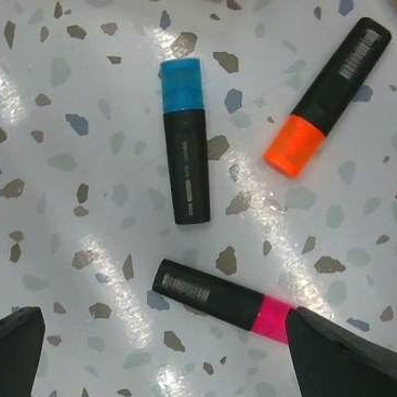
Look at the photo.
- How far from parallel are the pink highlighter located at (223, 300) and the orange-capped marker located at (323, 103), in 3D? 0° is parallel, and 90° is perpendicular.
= 78°.
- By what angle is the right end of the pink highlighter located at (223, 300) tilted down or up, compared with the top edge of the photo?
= 22° down.
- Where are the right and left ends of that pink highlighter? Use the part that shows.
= (293, 329) and (157, 273)
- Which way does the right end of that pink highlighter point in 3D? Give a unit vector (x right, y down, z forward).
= [0.93, 0.36, -0.09]
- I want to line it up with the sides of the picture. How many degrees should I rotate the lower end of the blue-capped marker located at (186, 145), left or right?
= Turn it 5° left.
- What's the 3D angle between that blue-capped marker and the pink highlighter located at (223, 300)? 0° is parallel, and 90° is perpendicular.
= 64°.
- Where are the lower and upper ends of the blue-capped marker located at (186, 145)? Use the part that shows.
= (193, 223) and (179, 59)
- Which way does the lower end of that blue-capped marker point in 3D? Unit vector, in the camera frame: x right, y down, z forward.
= [0.09, 1.00, 0.01]
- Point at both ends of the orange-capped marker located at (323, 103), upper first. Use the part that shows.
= (378, 23) and (277, 170)
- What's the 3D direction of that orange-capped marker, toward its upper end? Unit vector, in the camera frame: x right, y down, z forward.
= [0.56, -0.83, 0.05]
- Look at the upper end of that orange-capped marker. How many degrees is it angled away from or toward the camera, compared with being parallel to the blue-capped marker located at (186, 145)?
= 12° away from the camera.
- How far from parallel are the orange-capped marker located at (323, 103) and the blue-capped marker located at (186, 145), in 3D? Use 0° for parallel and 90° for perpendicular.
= 39°.
